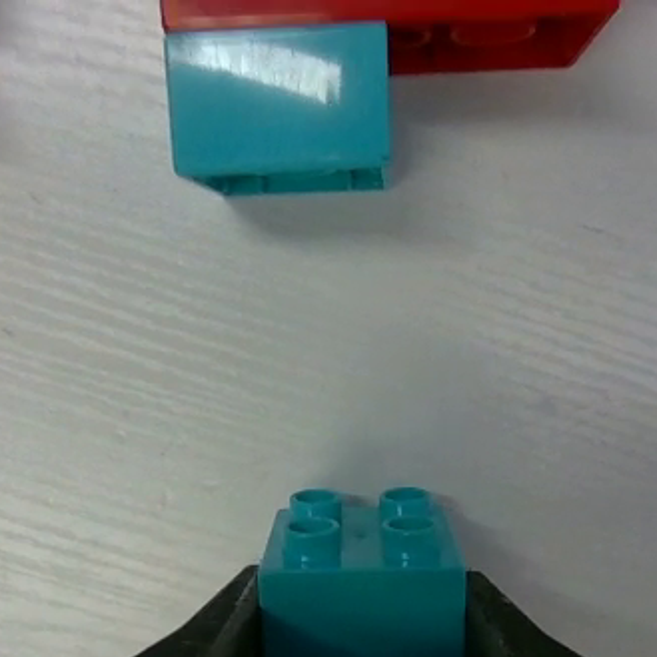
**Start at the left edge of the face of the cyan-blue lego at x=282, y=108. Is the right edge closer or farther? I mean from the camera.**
Closer.

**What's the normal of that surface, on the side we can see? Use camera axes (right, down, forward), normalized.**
x=-0.09, y=0.08, z=-0.99

